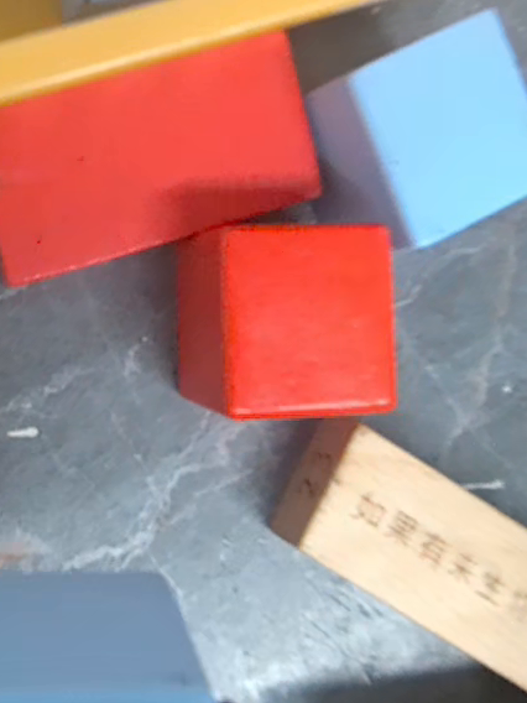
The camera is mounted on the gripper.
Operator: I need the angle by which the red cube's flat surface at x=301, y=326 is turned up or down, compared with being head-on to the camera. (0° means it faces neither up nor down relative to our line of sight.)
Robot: 2° down
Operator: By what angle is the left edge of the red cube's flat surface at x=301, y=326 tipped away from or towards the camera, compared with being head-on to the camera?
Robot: 23° towards the camera
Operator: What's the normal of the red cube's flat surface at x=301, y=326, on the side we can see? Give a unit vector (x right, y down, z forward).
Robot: [0.36, 0.07, -0.93]
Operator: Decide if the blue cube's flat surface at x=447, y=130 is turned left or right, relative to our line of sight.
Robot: right
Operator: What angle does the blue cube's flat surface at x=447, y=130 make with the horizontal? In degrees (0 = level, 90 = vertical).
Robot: 1°
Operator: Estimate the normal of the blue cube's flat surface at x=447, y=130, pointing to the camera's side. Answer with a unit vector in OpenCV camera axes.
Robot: [0.38, 0.06, -0.92]
